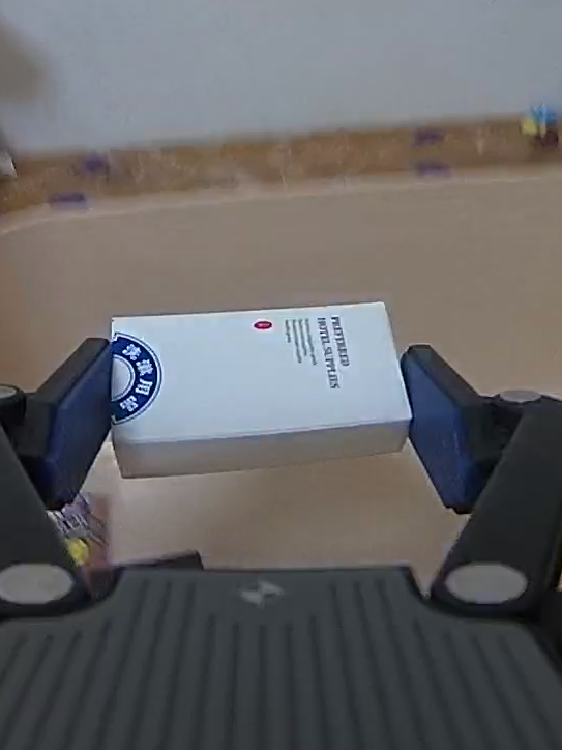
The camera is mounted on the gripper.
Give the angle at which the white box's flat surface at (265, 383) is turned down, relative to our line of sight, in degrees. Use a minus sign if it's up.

-28

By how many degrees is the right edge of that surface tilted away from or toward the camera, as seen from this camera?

away by 3 deg

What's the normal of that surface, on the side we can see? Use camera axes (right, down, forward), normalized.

x=0.06, y=-0.48, z=-0.88

